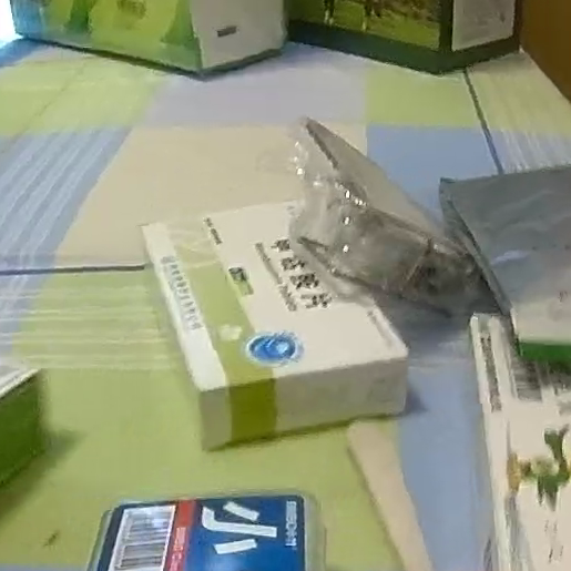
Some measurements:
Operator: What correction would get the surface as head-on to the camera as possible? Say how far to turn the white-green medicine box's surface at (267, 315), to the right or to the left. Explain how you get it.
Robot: Normal (right, down, forward): (0.00, -0.85, -0.52)
Result: turn it right by 1 deg
